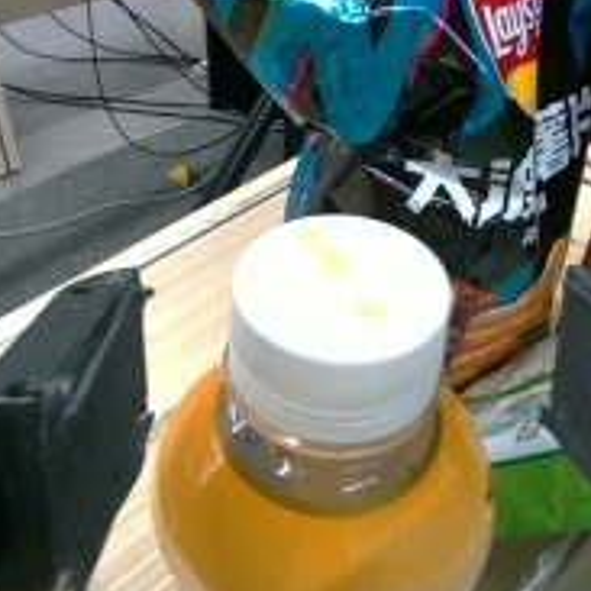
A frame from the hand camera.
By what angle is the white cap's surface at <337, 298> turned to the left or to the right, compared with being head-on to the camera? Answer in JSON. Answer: {"direction": "right", "degrees": 6}
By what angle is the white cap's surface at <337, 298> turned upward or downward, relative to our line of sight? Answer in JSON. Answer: {"direction": "up", "degrees": 40}
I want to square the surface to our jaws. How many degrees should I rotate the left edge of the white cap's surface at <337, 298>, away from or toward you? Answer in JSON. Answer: {"turn": "away", "degrees": 2}
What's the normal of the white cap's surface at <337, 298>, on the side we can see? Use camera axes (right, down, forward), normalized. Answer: x=0.03, y=-0.65, z=-0.76
